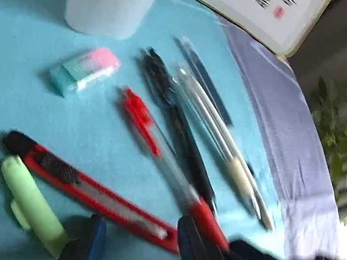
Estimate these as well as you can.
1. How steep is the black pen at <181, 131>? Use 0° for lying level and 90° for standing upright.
0°.
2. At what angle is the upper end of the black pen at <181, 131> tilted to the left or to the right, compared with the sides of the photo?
21° left.
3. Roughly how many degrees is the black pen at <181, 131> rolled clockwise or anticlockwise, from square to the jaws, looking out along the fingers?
21° anticlockwise.
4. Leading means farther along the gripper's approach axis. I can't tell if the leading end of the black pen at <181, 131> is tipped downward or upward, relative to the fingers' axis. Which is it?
Up.
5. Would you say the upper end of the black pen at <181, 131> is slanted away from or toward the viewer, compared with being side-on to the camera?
Away.
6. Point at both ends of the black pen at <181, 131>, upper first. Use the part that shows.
<147, 49> and <212, 215>
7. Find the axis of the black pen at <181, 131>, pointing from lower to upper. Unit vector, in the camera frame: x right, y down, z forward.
[-0.34, -0.89, 0.32]
